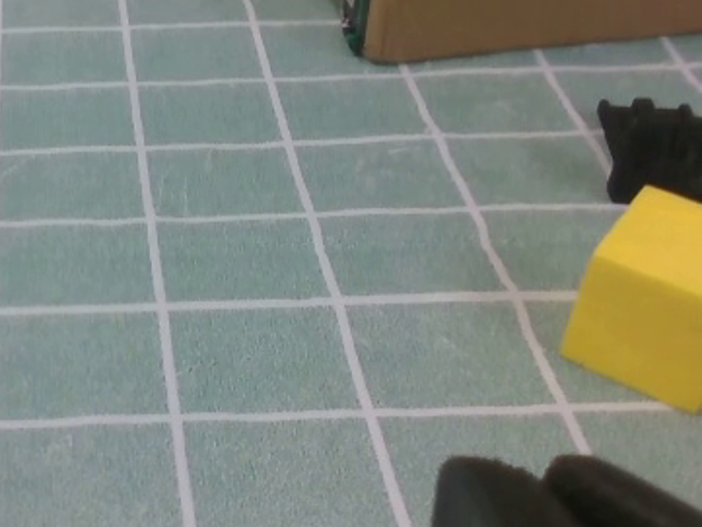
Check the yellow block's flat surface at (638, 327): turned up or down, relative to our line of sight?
Down.
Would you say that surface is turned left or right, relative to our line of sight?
Left.
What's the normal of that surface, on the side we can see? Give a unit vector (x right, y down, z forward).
(-0.52, 0.53, -0.67)
